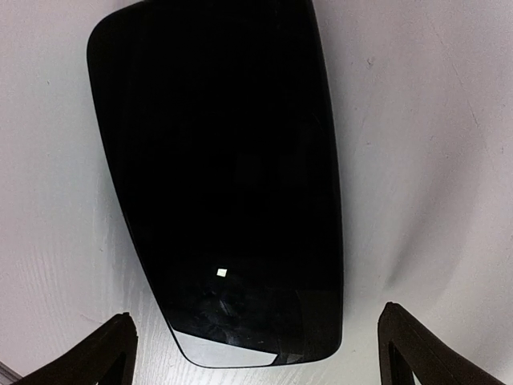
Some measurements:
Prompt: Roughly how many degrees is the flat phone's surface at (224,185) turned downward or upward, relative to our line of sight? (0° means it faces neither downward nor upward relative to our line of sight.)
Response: down by 16 degrees

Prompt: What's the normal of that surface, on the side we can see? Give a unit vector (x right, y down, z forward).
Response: [-0.05, 0.30, -0.95]

